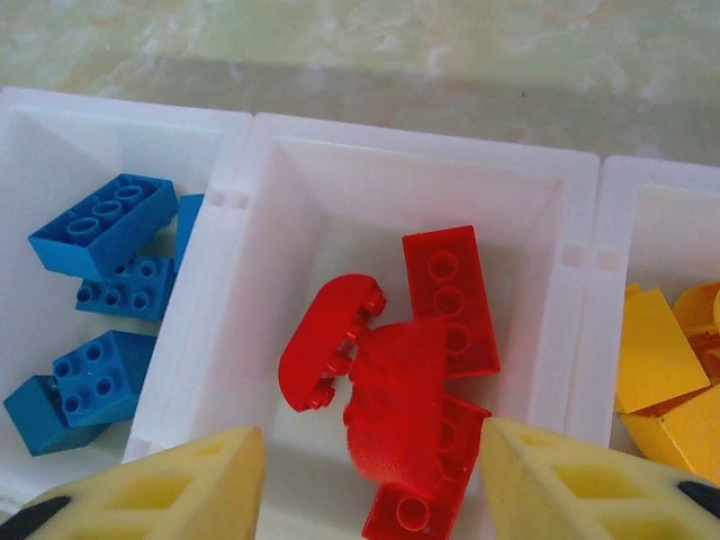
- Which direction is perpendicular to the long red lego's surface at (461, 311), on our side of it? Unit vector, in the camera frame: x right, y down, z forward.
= (-0.23, -0.21, -0.95)
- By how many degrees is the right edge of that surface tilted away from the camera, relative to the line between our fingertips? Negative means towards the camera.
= -12
